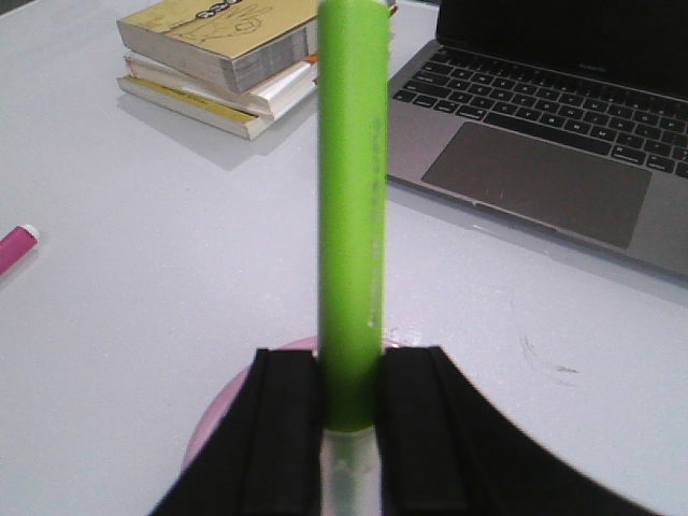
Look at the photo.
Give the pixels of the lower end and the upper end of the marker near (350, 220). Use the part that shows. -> (351, 431) and (350, 0)
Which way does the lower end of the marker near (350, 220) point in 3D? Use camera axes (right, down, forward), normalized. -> x=0.01, y=0.96, z=0.28
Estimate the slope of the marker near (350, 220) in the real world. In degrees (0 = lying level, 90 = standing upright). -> 57°
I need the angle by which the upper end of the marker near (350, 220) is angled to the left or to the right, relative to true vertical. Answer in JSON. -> {"direction": "right", "degrees": 4}
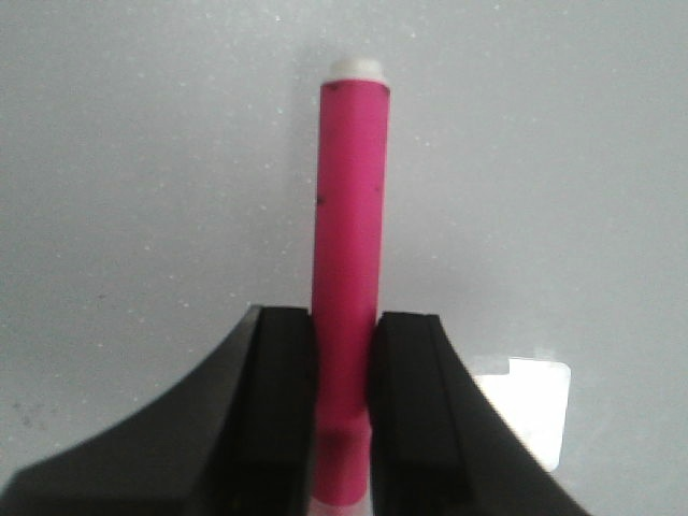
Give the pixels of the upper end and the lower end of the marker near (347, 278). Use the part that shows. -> (358, 59) and (336, 515)
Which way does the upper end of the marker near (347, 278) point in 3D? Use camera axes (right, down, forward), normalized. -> x=0.04, y=-0.98, z=-0.20
